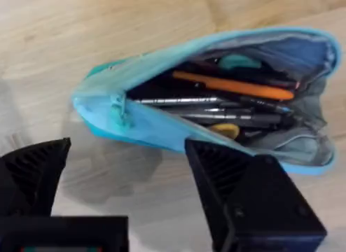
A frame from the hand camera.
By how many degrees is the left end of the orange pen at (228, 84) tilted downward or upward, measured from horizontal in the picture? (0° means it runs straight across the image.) up by 11 degrees
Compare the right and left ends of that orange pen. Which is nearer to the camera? left
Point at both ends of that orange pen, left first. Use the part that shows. (172, 73) and (293, 98)
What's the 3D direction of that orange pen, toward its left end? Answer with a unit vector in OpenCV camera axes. [-0.95, -0.18, -0.26]
